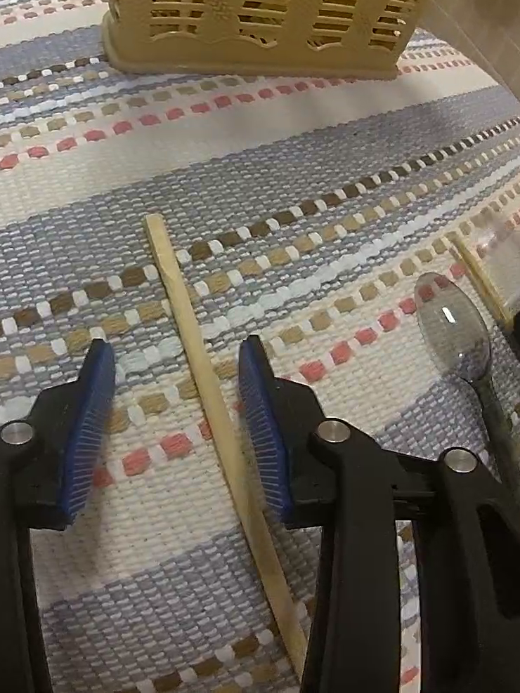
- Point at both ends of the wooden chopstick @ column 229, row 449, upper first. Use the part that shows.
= column 152, row 213 and column 307, row 676
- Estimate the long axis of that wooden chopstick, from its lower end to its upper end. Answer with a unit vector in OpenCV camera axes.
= x=-0.35, y=-0.91, z=0.22
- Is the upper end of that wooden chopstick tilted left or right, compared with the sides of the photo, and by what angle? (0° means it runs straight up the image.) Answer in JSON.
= {"direction": "left", "degrees": 19}
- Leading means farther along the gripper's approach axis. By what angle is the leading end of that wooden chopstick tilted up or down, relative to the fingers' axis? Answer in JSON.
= {"direction": "up", "degrees": 45}
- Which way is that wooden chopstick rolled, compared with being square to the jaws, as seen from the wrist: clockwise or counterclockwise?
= Counterclockwise
